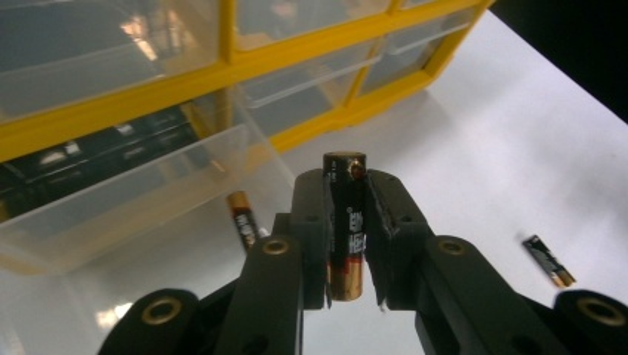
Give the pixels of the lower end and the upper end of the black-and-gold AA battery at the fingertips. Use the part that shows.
x=348, y=300 and x=348, y=152
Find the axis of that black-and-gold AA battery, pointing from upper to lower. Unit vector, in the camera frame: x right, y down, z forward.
[0.01, 0.99, 0.15]
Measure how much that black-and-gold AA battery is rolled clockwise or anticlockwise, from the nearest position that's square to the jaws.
anticlockwise by 1 degree
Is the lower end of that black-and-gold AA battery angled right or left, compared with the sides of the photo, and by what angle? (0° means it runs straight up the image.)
0 degrees
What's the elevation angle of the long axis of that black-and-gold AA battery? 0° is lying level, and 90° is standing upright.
35 degrees
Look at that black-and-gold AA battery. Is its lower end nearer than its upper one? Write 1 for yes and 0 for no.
0
